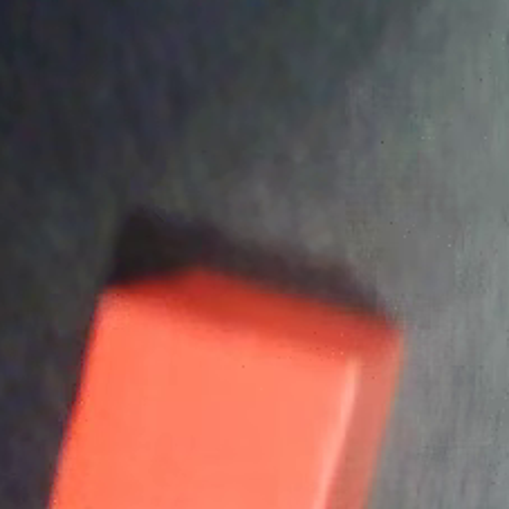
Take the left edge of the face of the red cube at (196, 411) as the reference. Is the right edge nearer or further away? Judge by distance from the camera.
Nearer.
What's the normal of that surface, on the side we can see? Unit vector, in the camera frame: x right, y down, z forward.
x=-0.28, y=0.03, z=-0.96
